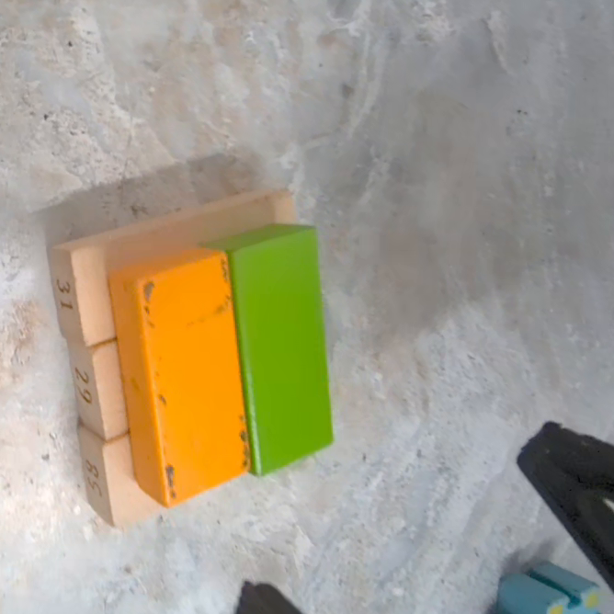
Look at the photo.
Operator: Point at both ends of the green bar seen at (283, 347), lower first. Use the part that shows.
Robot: (293, 476) and (274, 225)
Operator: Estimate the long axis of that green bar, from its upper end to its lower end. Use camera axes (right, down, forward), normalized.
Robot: [0.05, 0.97, 0.26]
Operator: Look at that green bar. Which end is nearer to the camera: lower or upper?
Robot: upper
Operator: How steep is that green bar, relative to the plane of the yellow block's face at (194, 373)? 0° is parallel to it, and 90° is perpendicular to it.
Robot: 0°
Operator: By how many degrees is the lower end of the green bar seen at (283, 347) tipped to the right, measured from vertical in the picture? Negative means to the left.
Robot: 4
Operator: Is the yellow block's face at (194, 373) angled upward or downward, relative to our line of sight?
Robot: down
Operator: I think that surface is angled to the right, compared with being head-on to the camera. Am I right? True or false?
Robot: true
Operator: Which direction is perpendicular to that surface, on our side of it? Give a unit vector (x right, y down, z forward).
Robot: [0.74, 0.13, -0.66]
